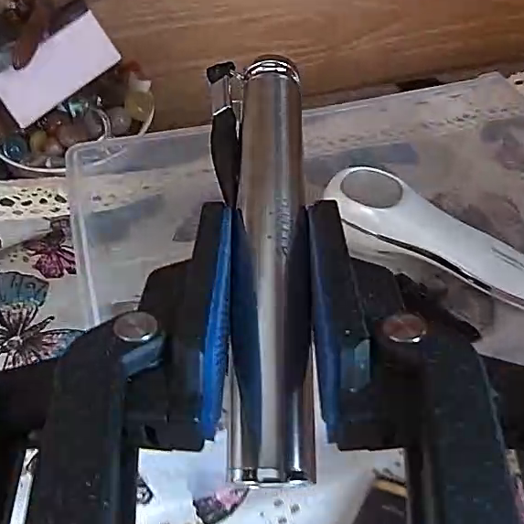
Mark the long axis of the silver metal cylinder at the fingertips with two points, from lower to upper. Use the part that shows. 268,485 and 273,56
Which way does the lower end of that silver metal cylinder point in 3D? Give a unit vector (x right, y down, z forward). (-0.02, 0.91, -0.41)
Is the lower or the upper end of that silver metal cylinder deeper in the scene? The upper end
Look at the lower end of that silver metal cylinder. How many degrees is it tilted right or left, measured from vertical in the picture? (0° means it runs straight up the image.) Left by 1 degree
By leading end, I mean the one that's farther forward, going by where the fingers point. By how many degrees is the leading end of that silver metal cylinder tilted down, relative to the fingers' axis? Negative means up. -32
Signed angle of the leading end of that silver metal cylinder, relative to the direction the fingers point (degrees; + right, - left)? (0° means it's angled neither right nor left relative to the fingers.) 1
